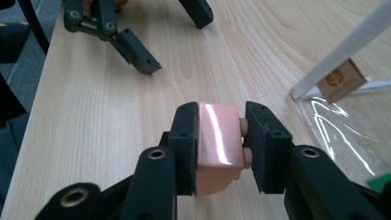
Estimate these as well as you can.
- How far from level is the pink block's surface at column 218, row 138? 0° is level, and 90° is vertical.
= 5°
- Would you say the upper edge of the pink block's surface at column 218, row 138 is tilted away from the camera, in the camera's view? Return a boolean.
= true
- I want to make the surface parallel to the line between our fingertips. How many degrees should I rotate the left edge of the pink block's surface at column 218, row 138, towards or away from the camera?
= turn it 5° away from the camera
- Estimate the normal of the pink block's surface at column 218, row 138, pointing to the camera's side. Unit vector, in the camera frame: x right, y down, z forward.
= [0.06, -0.59, -0.80]
